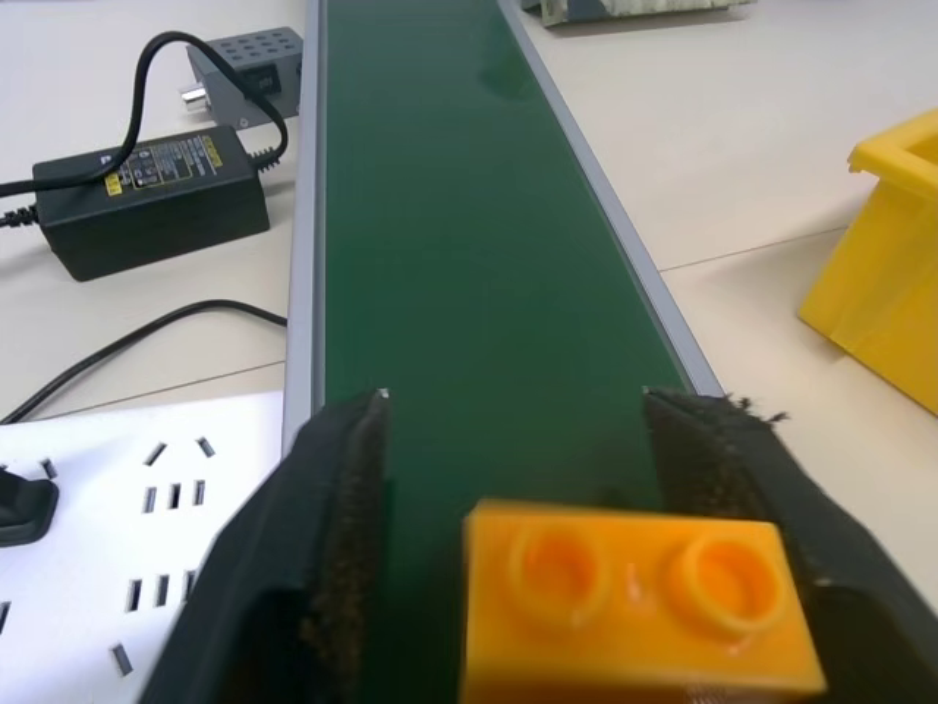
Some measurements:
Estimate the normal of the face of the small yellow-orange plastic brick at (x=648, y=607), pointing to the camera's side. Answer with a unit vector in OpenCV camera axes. [-0.05, -0.63, -0.78]
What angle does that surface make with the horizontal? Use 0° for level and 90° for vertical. 10 deg
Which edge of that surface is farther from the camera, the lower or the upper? the upper edge
